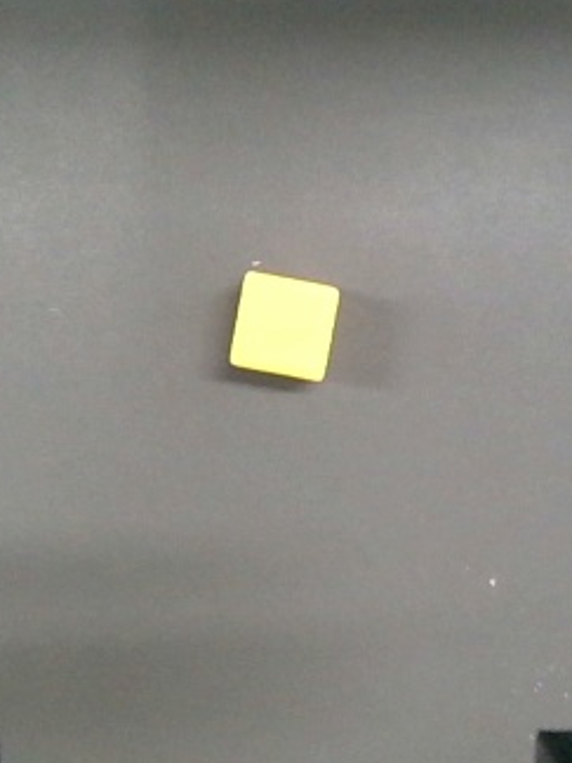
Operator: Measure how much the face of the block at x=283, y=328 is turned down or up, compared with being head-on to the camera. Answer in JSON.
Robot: {"direction": "down", "degrees": 3}
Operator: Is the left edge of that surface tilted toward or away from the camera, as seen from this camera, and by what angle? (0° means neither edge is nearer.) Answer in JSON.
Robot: {"direction": "none", "degrees": 0}
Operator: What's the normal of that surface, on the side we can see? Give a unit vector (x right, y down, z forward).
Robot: [0.01, 0.11, -0.99]
